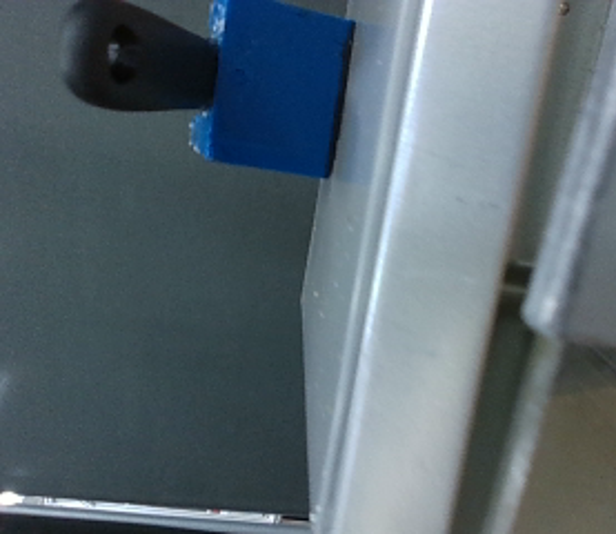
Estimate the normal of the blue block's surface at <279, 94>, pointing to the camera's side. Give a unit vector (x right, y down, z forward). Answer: (0.26, 0.22, -0.94)
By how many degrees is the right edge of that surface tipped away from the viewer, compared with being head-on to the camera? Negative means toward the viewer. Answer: 13
